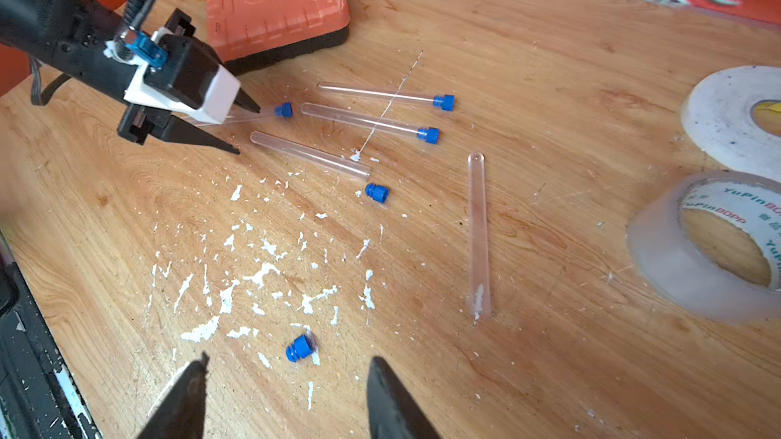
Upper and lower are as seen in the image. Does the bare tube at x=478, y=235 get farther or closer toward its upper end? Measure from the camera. farther
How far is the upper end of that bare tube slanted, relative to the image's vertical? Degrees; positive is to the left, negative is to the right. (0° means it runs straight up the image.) 2
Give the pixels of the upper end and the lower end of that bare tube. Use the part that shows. x=476, y=153 and x=481, y=321
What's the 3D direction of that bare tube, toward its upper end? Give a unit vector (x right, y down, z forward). (0.10, -0.89, 0.44)
